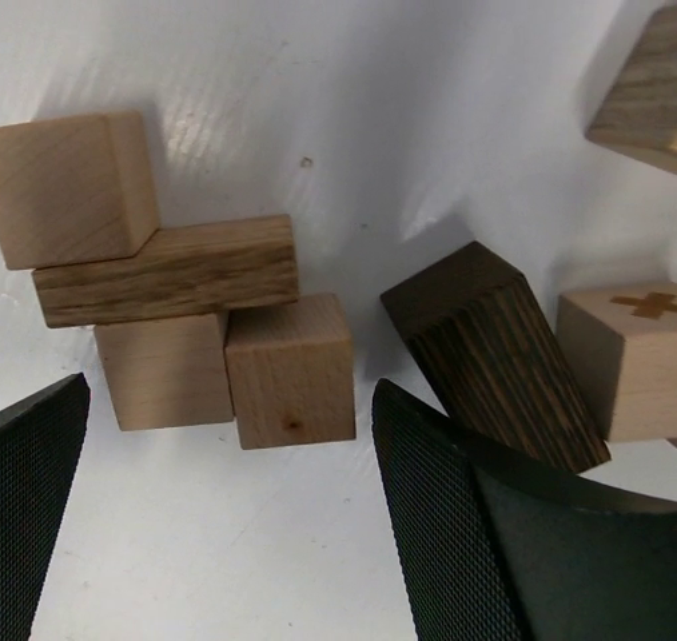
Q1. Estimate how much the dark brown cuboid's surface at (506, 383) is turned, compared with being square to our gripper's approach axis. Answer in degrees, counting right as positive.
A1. -3

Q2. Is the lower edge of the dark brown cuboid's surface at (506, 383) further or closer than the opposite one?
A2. further

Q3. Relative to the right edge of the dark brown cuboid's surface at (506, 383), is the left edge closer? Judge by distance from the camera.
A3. yes

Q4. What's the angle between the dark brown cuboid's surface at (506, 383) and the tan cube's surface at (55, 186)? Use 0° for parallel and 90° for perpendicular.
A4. 2°

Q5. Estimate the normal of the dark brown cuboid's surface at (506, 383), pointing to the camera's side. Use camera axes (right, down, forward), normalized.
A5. x=0.11, y=0.39, z=-0.91

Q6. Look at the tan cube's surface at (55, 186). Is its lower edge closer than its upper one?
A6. no

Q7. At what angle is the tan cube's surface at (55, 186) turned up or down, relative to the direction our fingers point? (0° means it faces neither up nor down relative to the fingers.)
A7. up by 26°

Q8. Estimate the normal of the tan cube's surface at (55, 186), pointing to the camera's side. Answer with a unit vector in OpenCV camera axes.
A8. x=0.14, y=0.41, z=-0.90

